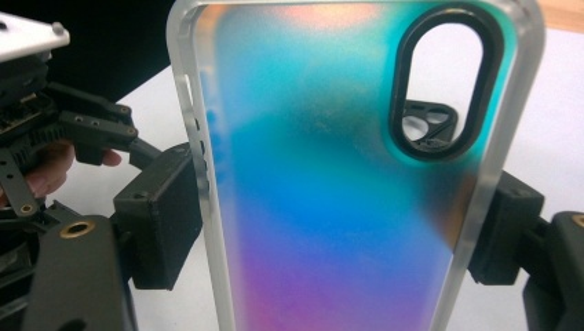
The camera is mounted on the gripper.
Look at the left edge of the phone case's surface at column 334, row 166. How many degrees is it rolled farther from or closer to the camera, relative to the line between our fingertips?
farther by 8°

